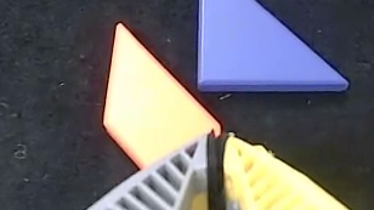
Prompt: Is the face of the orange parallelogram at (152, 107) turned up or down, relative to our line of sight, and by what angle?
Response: 17 deg up

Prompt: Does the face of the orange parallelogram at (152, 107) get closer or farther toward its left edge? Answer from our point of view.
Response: Farther

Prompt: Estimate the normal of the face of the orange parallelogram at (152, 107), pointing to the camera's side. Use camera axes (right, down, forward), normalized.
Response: (-0.12, -0.29, -0.95)

